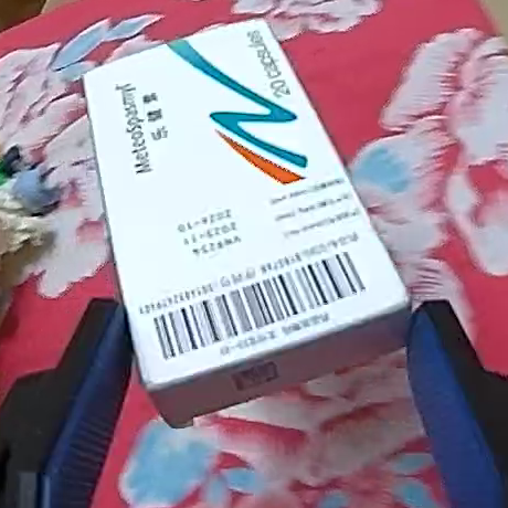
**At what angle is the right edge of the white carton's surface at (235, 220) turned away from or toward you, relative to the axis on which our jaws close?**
8° toward

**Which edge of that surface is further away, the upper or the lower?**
Upper

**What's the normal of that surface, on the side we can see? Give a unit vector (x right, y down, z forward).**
(-0.16, -0.54, -0.83)

